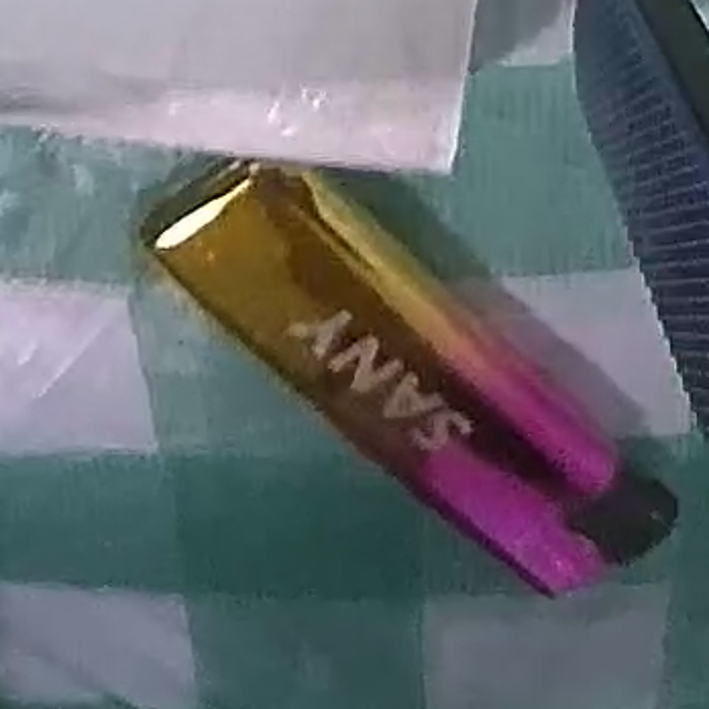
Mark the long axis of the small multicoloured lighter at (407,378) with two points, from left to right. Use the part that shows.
(190,173) and (632,568)
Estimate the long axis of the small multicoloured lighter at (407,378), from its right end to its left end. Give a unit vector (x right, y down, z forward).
(-0.66, -0.64, -0.41)
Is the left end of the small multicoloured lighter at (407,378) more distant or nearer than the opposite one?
nearer
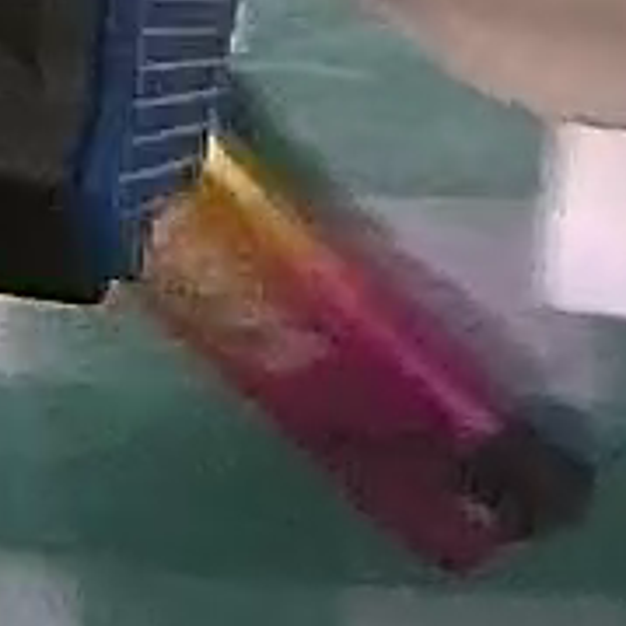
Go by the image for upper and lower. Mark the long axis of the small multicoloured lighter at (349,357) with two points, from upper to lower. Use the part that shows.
(165,160) and (542,544)
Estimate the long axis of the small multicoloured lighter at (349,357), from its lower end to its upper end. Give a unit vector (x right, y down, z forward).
(-0.64, -0.74, -0.21)
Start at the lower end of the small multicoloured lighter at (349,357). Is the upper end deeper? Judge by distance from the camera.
no
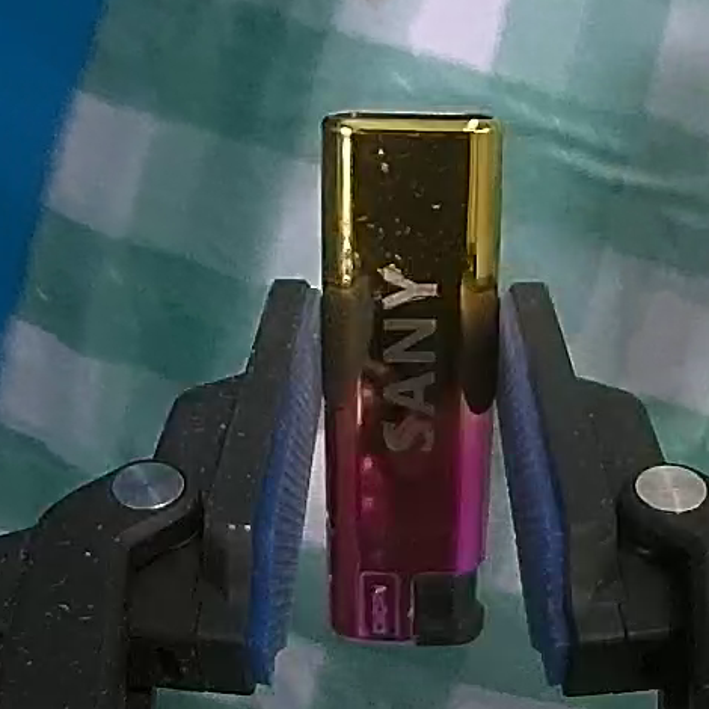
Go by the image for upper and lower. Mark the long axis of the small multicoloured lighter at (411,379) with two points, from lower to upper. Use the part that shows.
(402,642) and (419,113)
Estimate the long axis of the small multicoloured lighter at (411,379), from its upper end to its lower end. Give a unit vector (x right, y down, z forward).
(-0.02, 0.96, 0.29)
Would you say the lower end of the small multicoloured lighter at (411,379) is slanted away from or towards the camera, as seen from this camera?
away
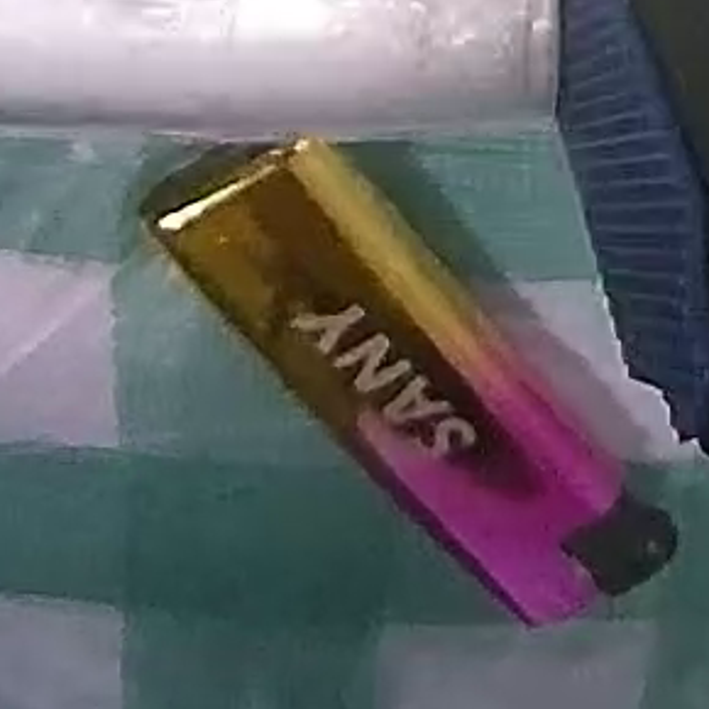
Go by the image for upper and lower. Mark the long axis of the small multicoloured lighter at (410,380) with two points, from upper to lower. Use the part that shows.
(210,147) and (619,600)
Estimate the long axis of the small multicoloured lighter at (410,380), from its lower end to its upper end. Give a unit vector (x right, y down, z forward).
(-0.57, -0.68, -0.46)
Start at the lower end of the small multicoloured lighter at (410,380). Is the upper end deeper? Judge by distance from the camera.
no
